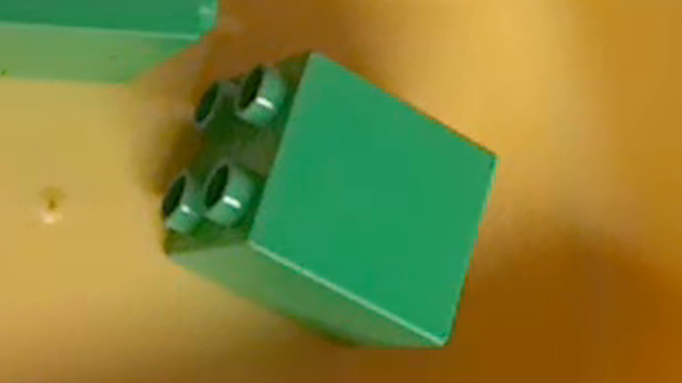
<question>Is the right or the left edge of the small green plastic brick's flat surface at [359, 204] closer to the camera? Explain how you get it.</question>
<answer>Normal (right, down, forward): [0.50, -0.10, -0.86]
Result: Left</answer>
